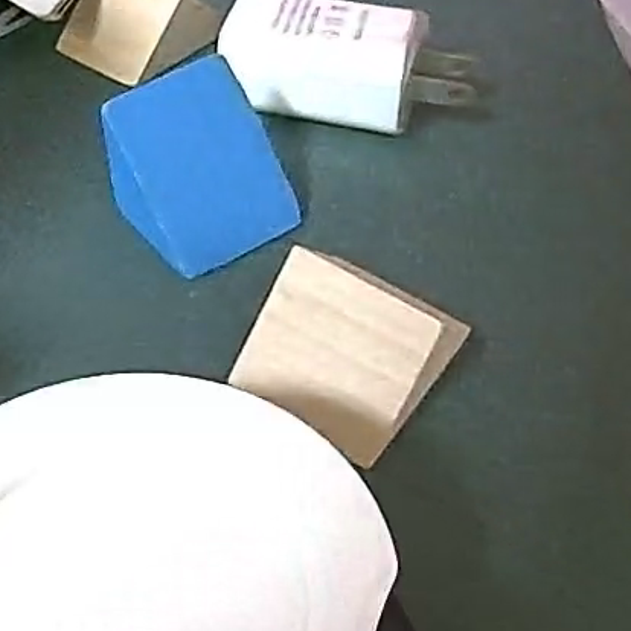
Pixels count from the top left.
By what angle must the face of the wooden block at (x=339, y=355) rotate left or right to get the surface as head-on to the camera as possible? Turn it right by 17 degrees
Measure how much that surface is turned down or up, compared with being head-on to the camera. 0 degrees
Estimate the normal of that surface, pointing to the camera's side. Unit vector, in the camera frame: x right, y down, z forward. x=-0.32, y=-0.04, z=-0.95
